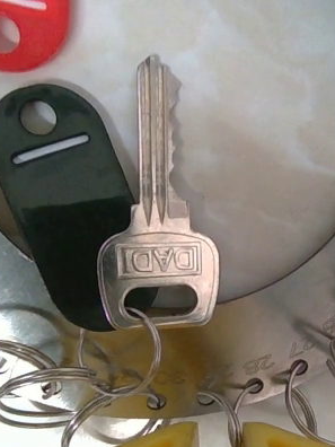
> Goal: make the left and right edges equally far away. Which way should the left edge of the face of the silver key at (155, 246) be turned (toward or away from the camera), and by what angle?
Turn it away from the camera by 4 degrees
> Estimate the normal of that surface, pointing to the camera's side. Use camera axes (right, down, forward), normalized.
[0.10, -0.03, -0.99]
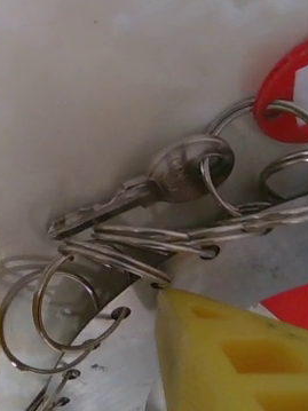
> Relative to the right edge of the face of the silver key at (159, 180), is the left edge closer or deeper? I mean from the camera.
Closer
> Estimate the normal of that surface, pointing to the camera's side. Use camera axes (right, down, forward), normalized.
[0.25, 0.57, -0.78]
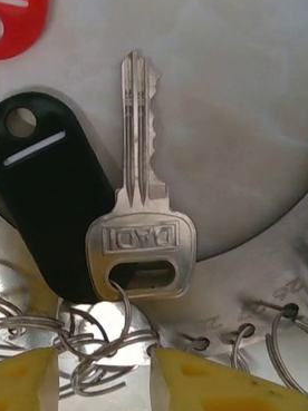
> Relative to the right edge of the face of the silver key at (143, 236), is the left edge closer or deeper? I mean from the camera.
Closer
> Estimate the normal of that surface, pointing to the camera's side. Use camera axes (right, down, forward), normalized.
[0.22, 0.08, -0.97]
